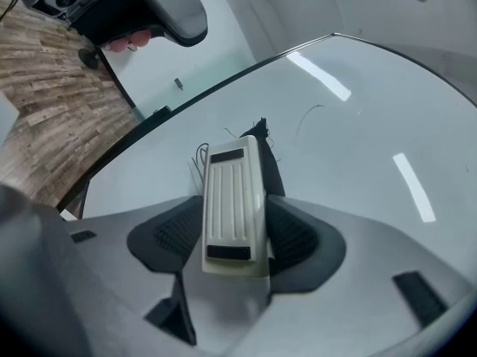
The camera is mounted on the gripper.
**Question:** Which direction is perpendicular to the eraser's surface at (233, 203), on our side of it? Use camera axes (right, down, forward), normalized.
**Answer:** [-0.23, -0.25, -0.94]

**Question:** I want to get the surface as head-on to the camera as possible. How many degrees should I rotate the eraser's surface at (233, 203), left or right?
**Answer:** turn it 15° right

